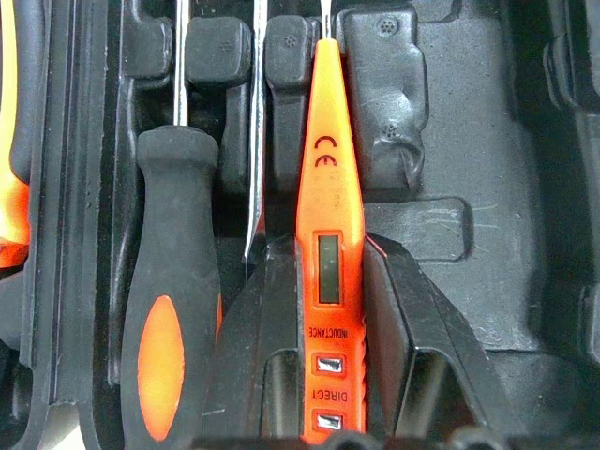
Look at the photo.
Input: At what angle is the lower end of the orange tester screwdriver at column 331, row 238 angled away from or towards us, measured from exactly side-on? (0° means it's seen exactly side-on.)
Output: 5 degrees towards
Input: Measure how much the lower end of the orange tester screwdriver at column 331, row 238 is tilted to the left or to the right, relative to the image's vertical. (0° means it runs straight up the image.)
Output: 1 degree right
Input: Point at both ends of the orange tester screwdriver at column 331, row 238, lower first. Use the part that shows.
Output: column 335, row 443 and column 326, row 40
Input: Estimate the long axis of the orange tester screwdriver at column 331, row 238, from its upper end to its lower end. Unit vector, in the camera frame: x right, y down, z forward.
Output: (0.01, 0.99, -0.11)
